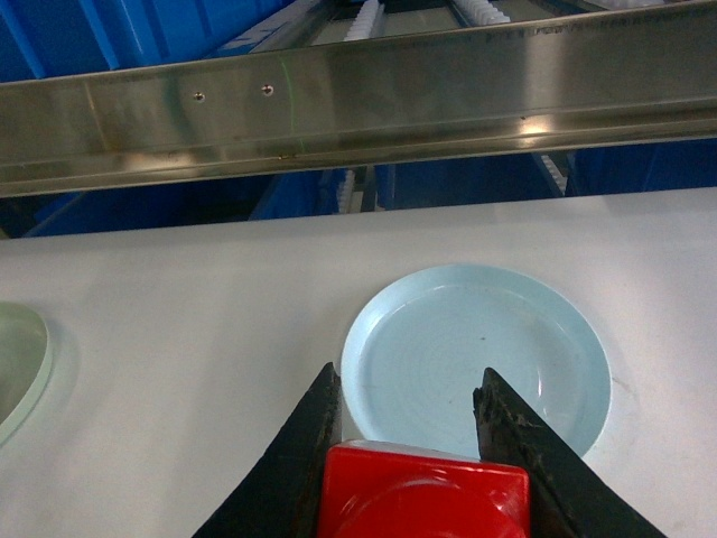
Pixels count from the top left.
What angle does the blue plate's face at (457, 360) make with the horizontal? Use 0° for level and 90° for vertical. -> 0°
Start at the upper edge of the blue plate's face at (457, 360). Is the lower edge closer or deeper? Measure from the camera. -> Closer
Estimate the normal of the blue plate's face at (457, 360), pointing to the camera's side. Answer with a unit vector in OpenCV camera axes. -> [-0.13, -0.69, -0.71]
